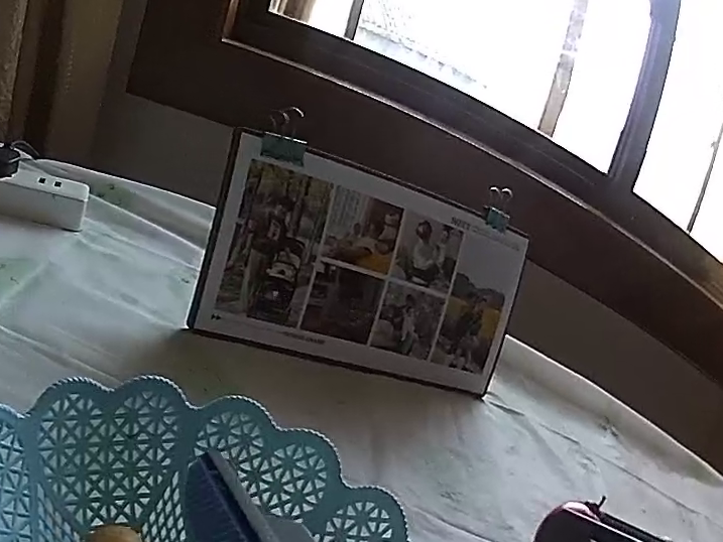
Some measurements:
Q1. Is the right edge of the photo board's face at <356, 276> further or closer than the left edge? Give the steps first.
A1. Normal (right, down, forward): (0.48, 0.18, -0.86)
Result: Further.

